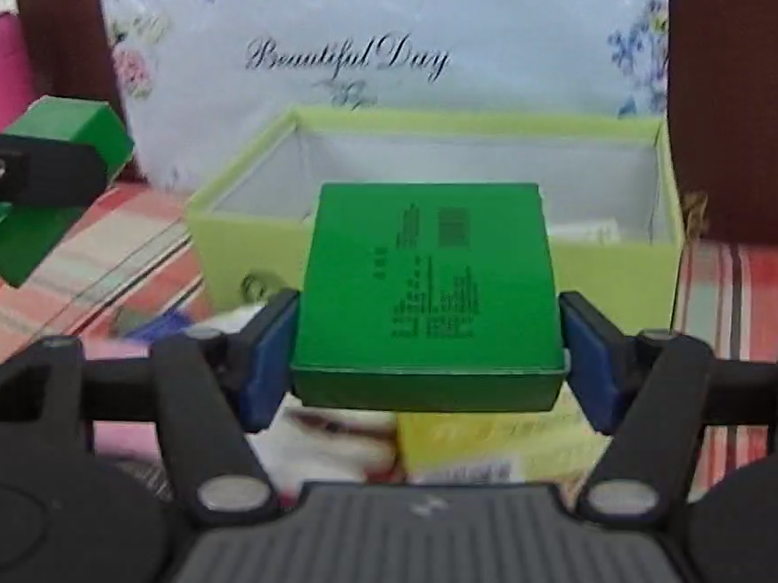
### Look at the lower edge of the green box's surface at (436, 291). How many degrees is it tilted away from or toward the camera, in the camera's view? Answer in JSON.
{"direction": "toward", "degrees": 39}

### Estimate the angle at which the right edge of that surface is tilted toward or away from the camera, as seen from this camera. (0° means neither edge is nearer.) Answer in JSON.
{"direction": "toward", "degrees": 1}

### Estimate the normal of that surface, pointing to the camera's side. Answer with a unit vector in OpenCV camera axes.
[-0.07, -0.62, -0.78]

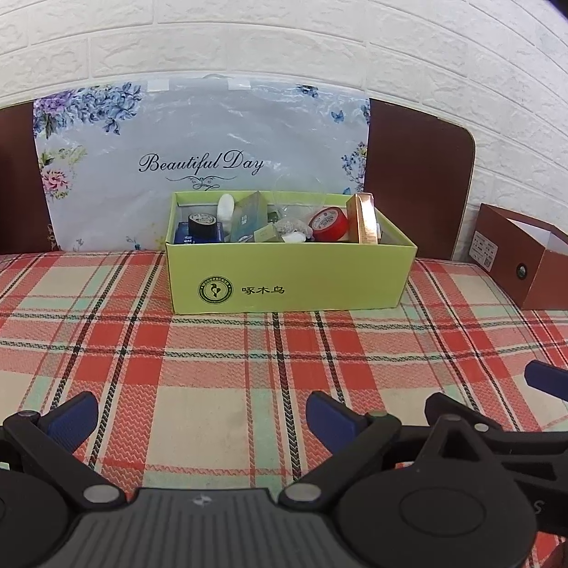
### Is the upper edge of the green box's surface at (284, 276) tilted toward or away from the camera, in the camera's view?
Toward

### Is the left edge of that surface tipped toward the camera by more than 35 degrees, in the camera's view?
No

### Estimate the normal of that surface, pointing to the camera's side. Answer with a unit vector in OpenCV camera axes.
[0.21, 0.57, -0.79]

